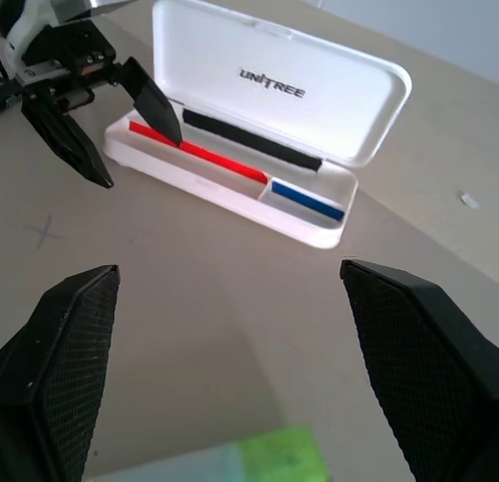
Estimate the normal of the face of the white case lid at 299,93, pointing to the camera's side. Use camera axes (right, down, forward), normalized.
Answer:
x=-0.36, y=0.68, z=-0.64
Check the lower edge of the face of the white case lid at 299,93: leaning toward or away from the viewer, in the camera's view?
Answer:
away
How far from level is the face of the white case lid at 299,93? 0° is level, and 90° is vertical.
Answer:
84 degrees
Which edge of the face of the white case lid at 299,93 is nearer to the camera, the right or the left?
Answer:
the right edge
